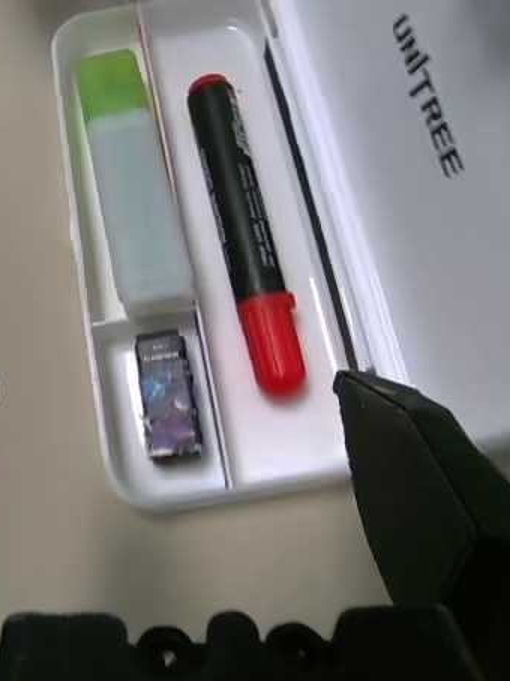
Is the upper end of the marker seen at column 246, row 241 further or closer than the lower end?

Further.

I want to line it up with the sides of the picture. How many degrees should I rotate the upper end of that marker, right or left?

Turn it right by 15°.

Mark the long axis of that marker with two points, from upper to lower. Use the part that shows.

column 203, row 76 and column 285, row 396

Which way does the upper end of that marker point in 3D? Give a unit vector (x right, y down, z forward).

[-0.23, -0.93, 0.30]

